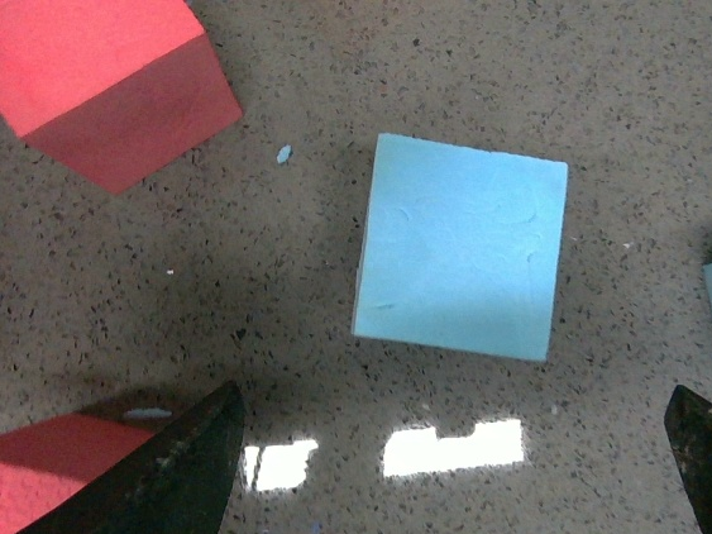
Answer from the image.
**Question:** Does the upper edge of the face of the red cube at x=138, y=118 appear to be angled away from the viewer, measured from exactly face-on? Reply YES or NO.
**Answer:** NO

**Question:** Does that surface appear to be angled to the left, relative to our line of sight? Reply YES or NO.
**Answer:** NO

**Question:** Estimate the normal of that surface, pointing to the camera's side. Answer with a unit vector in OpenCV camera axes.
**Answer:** x=0.57, y=0.82, z=-0.08

